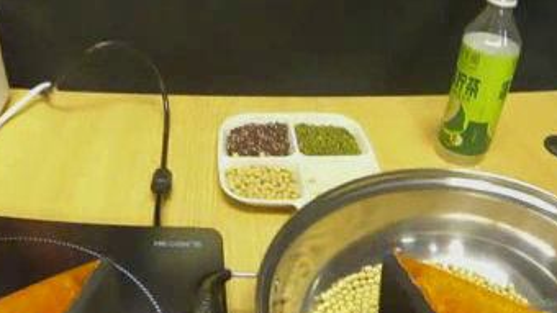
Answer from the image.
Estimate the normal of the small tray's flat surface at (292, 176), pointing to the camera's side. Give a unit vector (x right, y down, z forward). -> x=0.09, y=-0.78, z=-0.62
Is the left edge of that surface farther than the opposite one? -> no
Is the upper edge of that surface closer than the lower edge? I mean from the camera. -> no
